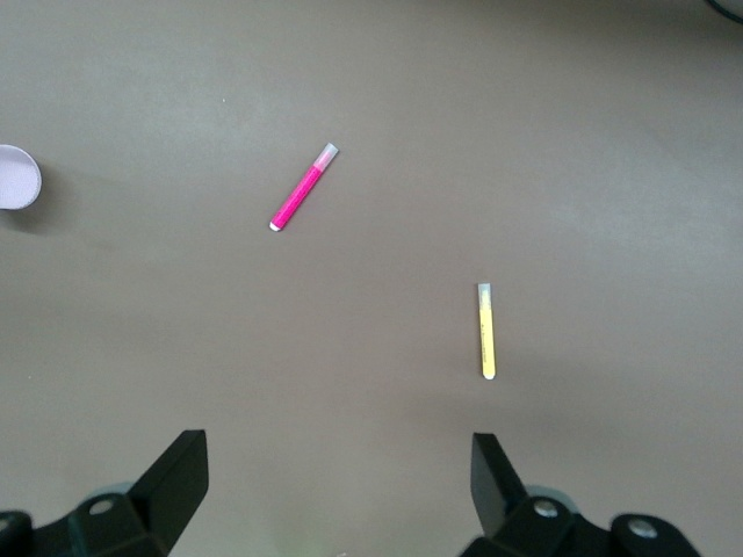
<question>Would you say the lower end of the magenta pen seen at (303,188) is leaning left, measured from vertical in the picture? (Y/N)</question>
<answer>Y</answer>
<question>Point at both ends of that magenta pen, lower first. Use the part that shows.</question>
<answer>(272,230) and (334,146)</answer>
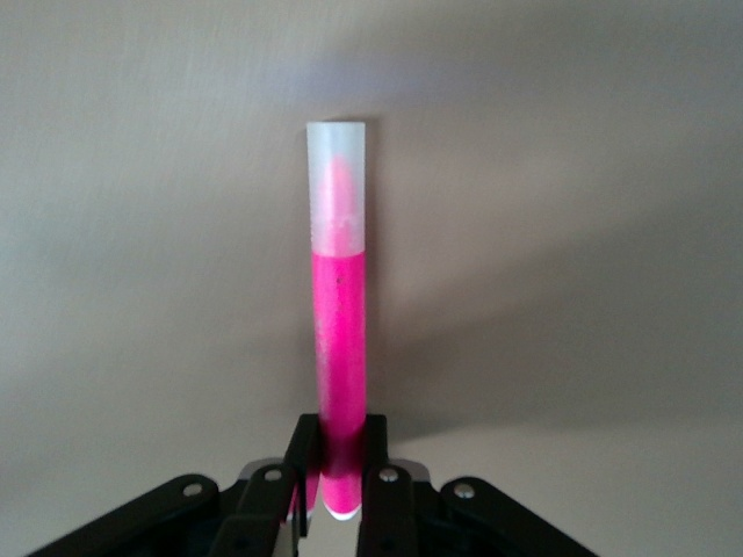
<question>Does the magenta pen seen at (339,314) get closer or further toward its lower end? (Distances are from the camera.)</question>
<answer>Further</answer>
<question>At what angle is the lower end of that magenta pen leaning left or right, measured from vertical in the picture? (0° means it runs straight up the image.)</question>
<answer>Right by 1°</answer>
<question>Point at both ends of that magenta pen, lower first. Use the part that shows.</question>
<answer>(343,519) and (336,122)</answer>
